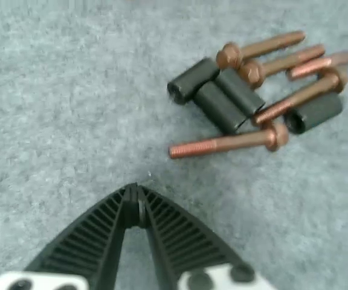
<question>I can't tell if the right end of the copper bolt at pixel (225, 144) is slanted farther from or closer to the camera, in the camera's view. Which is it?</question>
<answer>farther</answer>
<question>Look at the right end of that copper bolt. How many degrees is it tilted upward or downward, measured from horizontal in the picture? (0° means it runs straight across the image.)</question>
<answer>8 deg up</answer>
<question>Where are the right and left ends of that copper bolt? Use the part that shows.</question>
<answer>(288, 135) and (169, 152)</answer>
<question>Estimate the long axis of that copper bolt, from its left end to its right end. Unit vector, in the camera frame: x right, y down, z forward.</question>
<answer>x=0.98, y=-0.14, z=0.14</answer>
